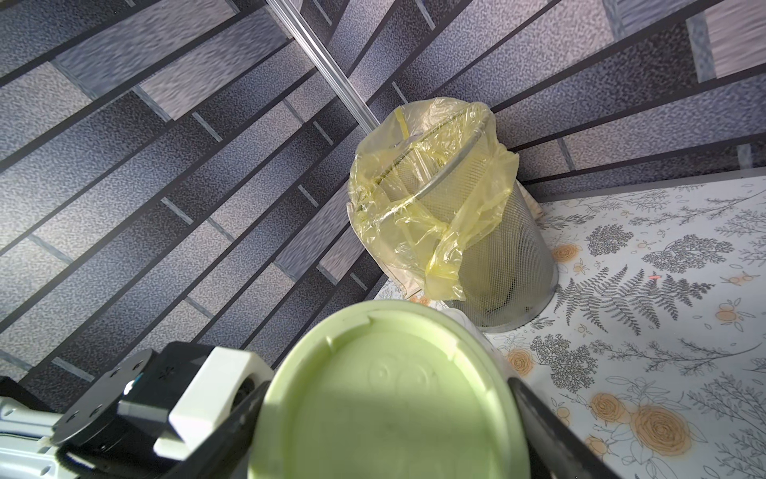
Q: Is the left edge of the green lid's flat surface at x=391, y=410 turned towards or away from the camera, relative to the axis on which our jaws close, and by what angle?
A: 2 deg away from the camera
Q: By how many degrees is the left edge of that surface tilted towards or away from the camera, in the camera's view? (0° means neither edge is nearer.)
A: 2 deg away from the camera
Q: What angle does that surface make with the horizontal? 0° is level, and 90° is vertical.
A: 48 deg
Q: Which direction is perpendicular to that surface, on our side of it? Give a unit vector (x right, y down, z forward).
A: [-0.05, -0.50, -0.87]
